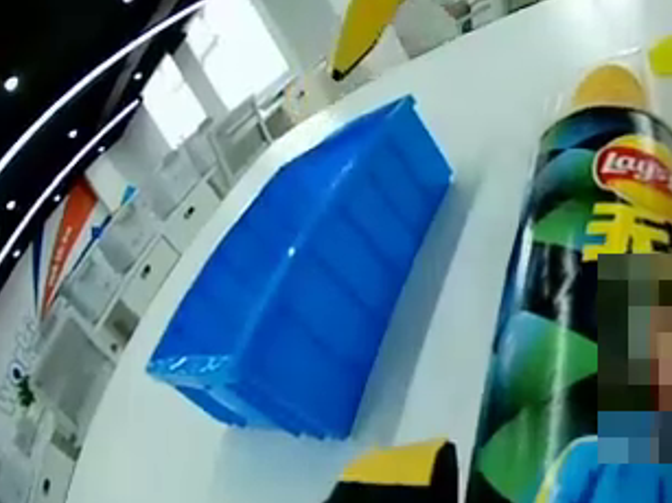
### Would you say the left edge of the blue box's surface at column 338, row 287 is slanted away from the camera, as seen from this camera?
no

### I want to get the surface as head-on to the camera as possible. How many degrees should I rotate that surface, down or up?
turn it down by 9 degrees

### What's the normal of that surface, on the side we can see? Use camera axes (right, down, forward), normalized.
(0.68, -0.15, -0.72)

